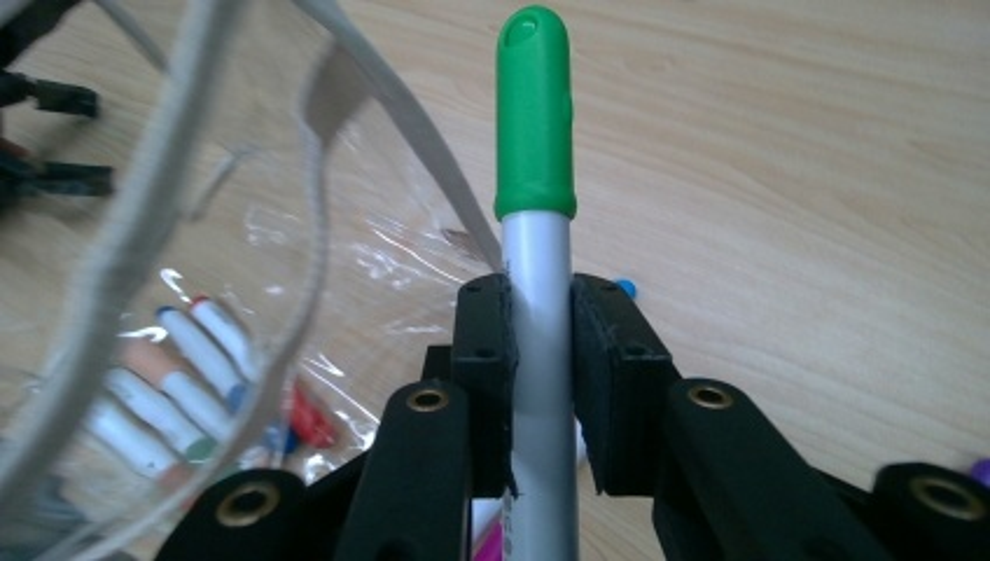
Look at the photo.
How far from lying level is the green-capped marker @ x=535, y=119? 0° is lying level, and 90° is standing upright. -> 19°
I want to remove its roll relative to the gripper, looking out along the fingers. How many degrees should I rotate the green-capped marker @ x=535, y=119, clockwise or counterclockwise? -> Turn it counterclockwise by 2°
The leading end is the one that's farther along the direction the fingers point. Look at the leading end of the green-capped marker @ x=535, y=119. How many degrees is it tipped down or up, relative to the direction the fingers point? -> Up by 66°
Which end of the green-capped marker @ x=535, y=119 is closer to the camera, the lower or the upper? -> Lower
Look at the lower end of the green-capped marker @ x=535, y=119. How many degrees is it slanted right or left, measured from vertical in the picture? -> Left by 1°
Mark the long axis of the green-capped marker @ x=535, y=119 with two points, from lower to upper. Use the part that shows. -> x=533, y=219 and x=537, y=8
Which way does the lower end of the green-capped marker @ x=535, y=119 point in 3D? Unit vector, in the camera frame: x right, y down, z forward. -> (-0.03, 0.99, -0.10)
